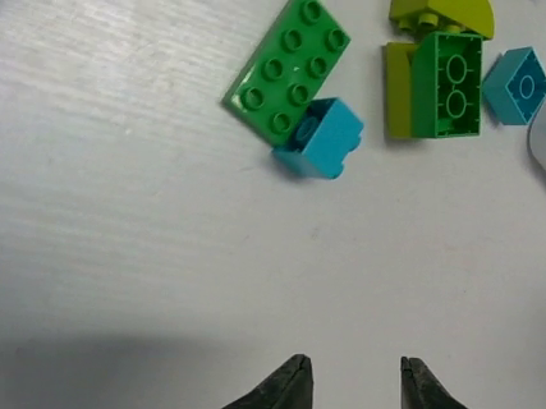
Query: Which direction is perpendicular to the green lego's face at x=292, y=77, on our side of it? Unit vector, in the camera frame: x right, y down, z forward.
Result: [0.42, 0.11, -0.90]
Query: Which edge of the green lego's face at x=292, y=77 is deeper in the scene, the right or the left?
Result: right
